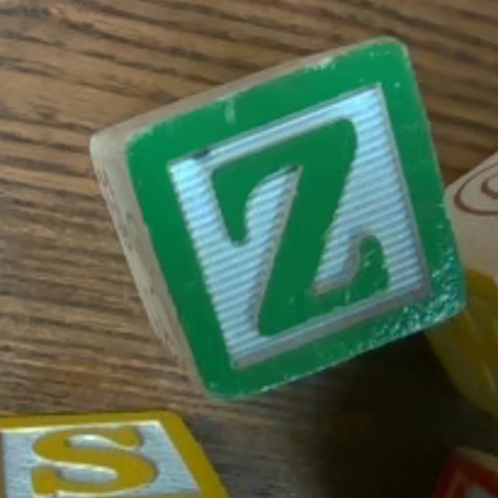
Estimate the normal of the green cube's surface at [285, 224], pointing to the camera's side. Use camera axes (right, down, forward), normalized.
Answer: x=0.28, y=0.14, z=-0.95
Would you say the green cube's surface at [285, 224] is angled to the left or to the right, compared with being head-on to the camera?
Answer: Right.
